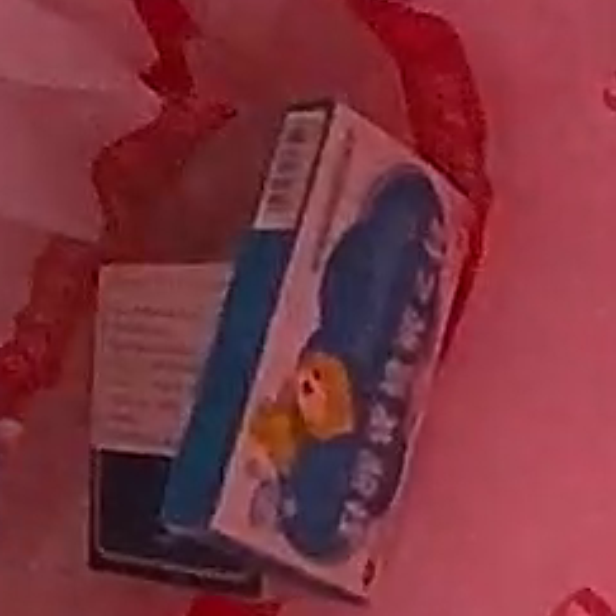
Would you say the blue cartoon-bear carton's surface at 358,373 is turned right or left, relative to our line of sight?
Right.
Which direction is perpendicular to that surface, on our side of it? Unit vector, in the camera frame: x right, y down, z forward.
[0.65, -0.05, -0.76]
